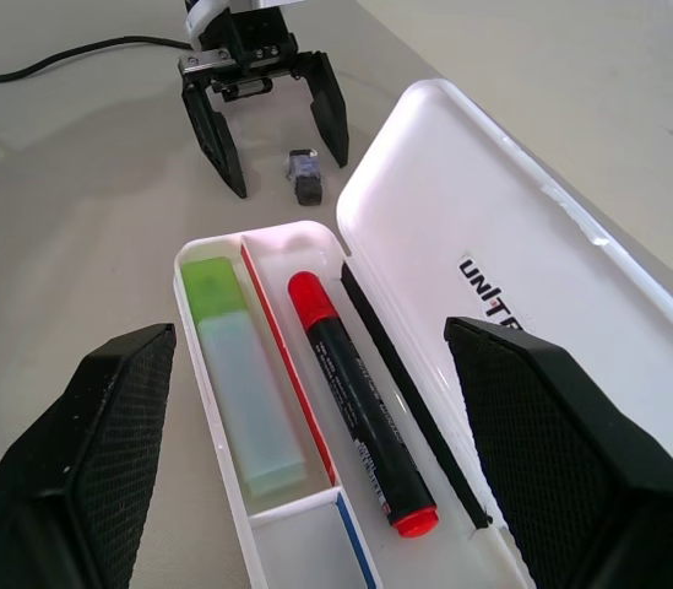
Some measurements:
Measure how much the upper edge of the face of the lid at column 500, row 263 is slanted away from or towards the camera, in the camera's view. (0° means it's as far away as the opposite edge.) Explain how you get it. Normal (right, down, forward): x=-0.80, y=0.01, z=-0.59
Result: Away from the camera by 2°
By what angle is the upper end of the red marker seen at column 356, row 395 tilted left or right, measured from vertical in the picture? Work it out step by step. Ends: upper column 299, row 273; lower column 421, row 534
Result: Left by 25°
